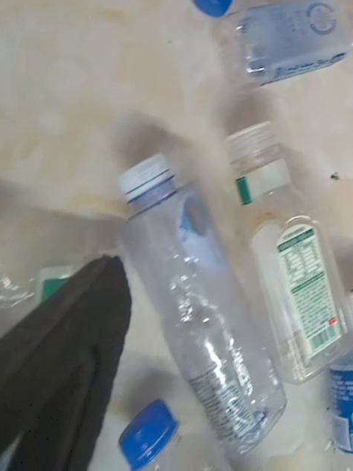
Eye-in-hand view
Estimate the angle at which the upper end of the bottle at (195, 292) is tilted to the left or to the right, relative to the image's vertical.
26° left.
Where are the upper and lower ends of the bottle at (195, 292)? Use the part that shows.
(134, 166) and (264, 436)
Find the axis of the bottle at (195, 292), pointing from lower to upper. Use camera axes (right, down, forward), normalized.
x=-0.50, y=-0.86, z=-0.06
